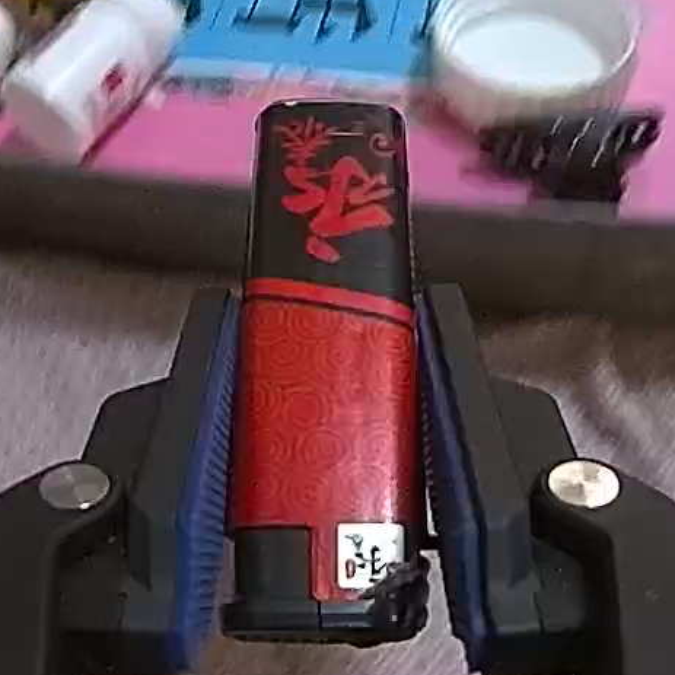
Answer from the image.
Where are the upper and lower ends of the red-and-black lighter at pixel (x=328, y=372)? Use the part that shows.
(x=329, y=101) and (x=328, y=642)

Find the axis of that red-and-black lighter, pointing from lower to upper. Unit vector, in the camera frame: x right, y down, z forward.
(0.00, -0.91, 0.42)

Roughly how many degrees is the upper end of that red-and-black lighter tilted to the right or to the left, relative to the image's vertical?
0°.

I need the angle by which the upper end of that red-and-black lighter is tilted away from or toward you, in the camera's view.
Away by 25°.

